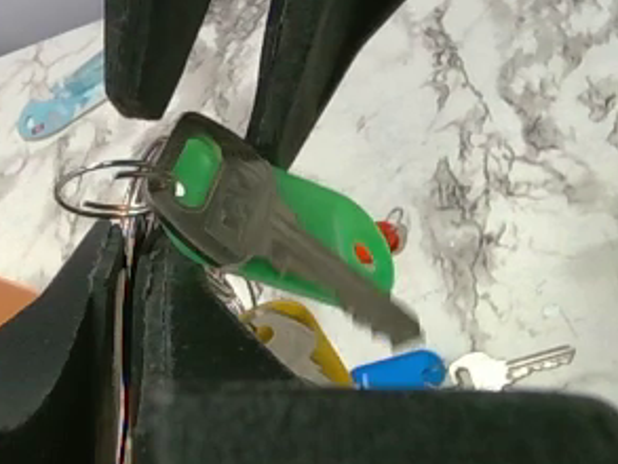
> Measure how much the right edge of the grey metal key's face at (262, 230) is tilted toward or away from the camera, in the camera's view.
32° away from the camera.
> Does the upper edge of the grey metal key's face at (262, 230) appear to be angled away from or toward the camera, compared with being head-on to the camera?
Away from the camera.
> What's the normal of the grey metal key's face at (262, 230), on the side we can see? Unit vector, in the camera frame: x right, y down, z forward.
(0.55, -0.33, -0.77)
